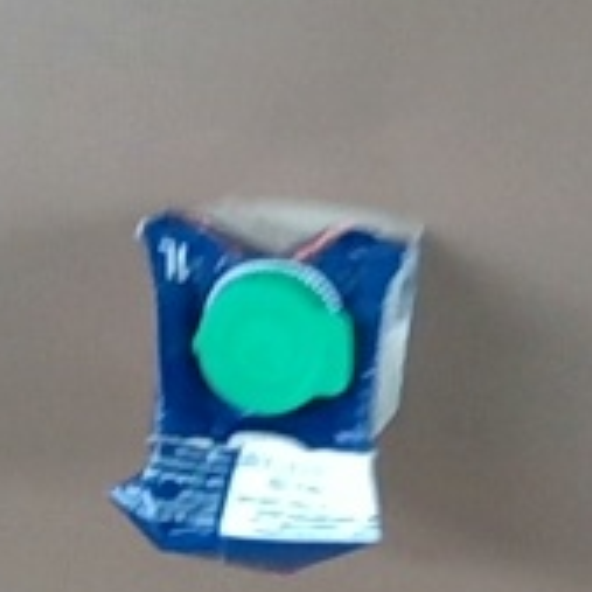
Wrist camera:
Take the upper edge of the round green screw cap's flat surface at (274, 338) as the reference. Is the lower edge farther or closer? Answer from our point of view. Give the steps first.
Normal (right, down, forward): x=-0.16, y=0.11, z=-0.98
Result: farther
